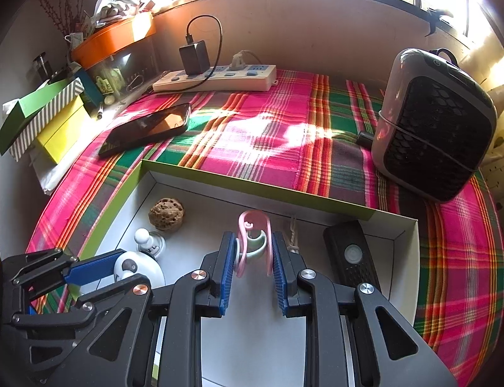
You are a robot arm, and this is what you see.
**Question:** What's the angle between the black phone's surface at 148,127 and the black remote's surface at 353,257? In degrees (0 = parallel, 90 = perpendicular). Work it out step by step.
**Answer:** Normal (right, down, forward): [-0.10, -0.57, -0.82]
Other normal: [-0.12, -0.57, -0.81]
Result: 1°

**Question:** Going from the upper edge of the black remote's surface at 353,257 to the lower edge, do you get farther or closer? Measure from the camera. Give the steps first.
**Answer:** Normal (right, down, forward): [-0.12, -0.57, -0.81]
Result: closer

